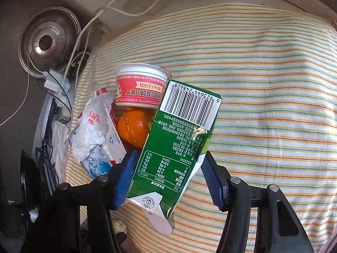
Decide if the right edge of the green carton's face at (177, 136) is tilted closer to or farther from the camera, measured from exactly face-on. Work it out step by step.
Normal (right, down, forward): x=-0.22, y=0.00, z=-0.97
Result: Closer to the camera.
